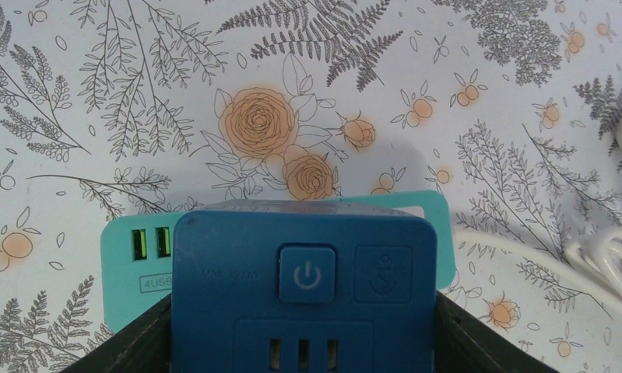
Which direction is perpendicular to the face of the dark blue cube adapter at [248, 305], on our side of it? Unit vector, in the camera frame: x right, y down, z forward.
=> x=0.06, y=-0.01, z=-1.00
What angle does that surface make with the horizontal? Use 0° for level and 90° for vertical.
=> 11 degrees
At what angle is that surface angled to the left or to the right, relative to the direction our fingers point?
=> Right by 2 degrees
